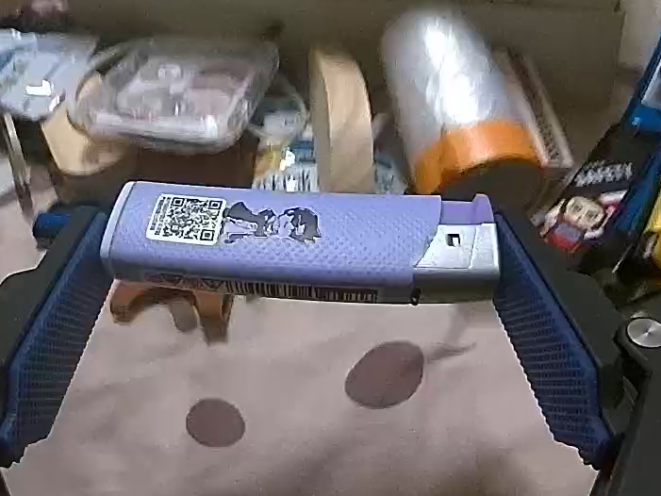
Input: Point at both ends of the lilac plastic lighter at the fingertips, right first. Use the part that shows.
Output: [499, 253] and [103, 225]
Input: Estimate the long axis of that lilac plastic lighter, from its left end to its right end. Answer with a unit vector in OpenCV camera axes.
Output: (1.00, 0.07, 0.00)
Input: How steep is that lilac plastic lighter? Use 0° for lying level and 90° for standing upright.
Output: 13°
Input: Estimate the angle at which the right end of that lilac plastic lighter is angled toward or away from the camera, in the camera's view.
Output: Toward by 3°
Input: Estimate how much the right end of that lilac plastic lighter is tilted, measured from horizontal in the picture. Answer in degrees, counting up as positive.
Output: -4
